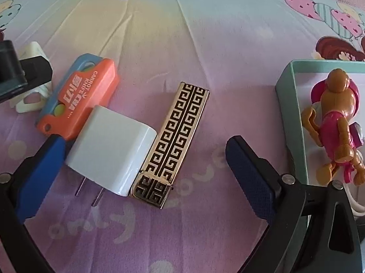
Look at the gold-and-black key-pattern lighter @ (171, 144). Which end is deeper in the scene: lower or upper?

the upper end

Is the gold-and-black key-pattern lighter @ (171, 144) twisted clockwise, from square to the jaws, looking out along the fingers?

yes

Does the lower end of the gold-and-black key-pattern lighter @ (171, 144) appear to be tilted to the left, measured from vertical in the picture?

yes

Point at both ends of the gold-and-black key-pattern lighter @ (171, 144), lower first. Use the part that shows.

(144, 202) and (195, 84)

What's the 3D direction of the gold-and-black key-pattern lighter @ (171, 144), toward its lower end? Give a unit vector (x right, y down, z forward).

x=-0.35, y=0.89, z=-0.30

